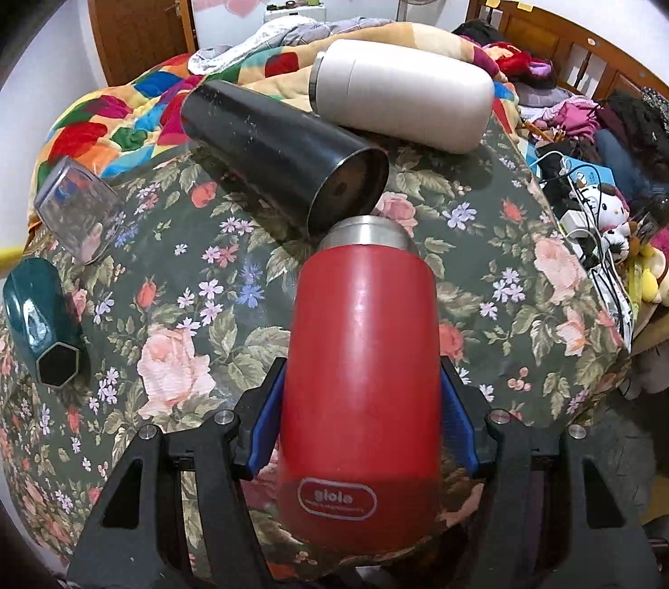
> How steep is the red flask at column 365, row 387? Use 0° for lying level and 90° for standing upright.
4 degrees.
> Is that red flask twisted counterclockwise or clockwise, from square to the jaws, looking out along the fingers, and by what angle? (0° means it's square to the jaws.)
2 degrees clockwise.
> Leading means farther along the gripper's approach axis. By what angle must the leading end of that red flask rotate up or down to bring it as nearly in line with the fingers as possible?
Turn it 46 degrees down.
